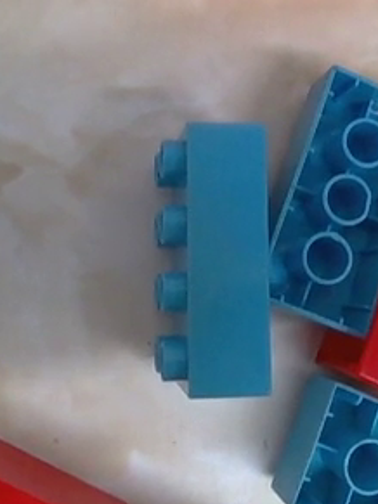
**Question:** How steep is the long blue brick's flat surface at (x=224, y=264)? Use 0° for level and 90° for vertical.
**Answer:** 3 degrees

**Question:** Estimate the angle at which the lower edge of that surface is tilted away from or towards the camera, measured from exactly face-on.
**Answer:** towards by 2 degrees

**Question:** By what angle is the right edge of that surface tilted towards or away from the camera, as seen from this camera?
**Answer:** away by 8 degrees

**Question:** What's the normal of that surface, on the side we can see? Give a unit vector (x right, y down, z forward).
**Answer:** (0.08, -0.06, -1.00)

